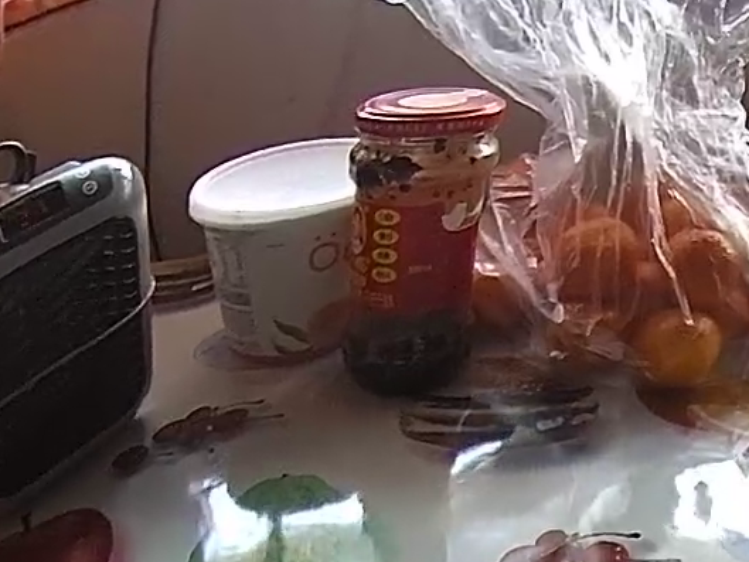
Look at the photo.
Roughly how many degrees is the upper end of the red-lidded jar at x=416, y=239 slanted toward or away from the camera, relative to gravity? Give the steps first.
Ends: upper x=441, y=86; lower x=403, y=394
Axis, lower to upper (right, down, forward): [0.00, -0.92, -0.39]
Up: [-0.05, -0.91, -0.42]
Result: away by 2°
